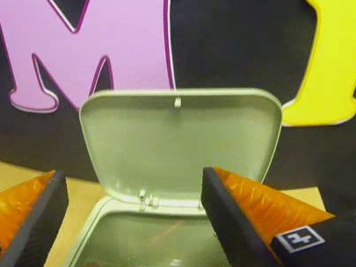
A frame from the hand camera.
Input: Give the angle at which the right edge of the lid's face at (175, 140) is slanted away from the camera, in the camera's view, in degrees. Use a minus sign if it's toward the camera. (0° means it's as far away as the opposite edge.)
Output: -8
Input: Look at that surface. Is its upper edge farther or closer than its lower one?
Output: Closer
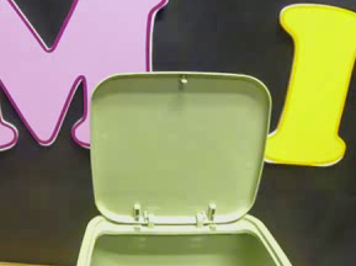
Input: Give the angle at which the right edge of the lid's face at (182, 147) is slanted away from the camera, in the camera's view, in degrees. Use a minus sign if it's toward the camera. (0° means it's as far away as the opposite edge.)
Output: 6
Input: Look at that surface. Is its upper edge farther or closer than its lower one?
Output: Closer
